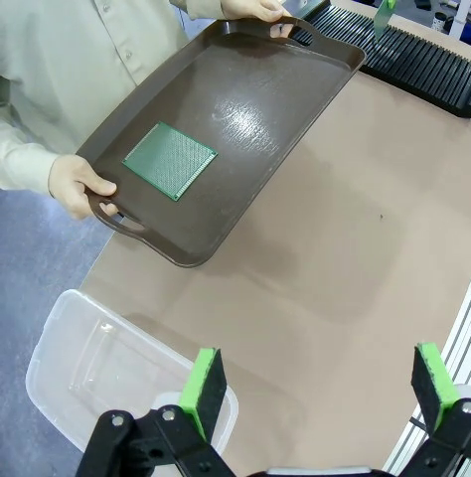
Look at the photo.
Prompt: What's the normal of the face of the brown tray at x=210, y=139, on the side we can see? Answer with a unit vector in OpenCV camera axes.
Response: x=-0.24, y=-0.38, z=-0.89

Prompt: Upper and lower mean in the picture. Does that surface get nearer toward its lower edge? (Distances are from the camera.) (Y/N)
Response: Y

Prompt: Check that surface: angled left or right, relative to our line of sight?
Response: left

